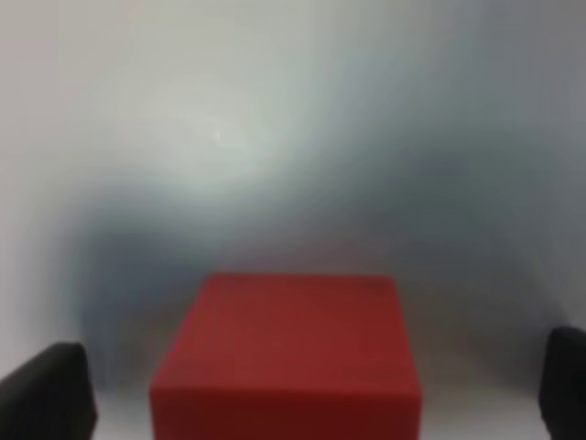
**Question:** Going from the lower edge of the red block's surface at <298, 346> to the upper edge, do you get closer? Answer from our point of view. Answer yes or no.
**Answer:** No.

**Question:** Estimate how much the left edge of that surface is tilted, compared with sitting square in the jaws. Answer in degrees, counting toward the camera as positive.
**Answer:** 1

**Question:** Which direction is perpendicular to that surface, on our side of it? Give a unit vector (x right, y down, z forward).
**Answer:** (0.01, -0.94, -0.34)

